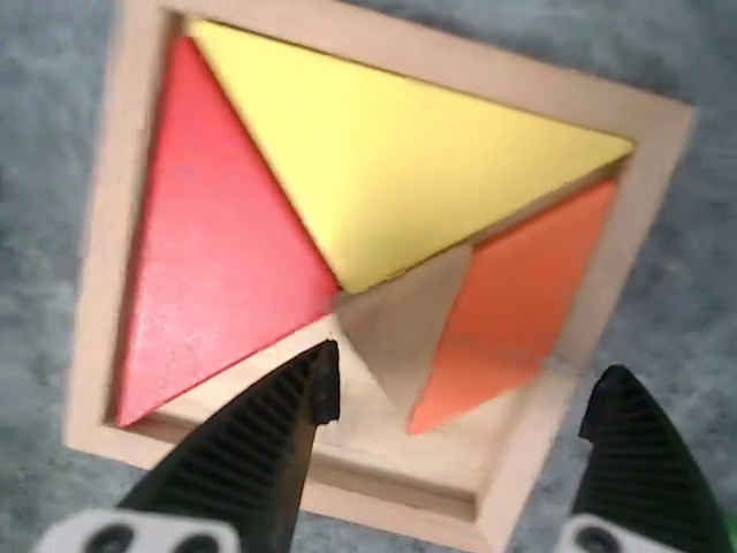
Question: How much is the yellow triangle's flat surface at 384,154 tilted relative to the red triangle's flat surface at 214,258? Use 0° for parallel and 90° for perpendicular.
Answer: 1°

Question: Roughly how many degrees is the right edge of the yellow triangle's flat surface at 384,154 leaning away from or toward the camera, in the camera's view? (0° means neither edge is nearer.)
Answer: 3° toward

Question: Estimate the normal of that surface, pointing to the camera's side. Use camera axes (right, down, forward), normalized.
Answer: (-0.08, 0.30, -0.95)

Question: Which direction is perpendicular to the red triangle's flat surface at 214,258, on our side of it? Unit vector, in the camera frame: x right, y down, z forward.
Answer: (-0.11, 0.29, -0.95)

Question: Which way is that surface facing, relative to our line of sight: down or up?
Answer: Down

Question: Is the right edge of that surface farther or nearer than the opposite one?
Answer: Nearer

